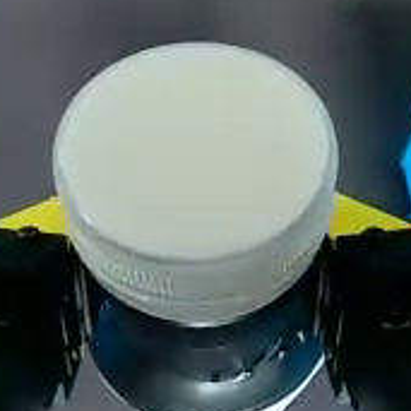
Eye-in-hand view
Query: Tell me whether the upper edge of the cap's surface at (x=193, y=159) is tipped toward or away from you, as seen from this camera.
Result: Away
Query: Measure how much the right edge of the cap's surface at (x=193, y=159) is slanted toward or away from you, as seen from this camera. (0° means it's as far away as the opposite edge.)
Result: 2 deg toward
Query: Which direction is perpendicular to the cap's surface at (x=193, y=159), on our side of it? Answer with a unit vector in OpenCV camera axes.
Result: (-0.01, -0.34, -0.94)
